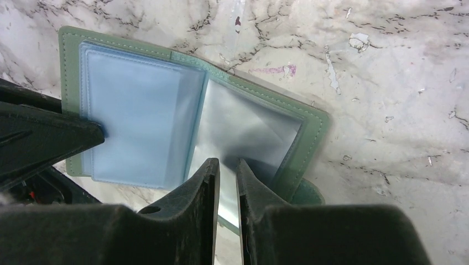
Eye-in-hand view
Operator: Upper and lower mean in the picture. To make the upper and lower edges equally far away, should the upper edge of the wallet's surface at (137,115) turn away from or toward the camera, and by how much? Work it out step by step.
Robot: Normal (right, down, forward): [0.04, 0.44, -0.90]
Result: Turn it 24 degrees away from the camera.
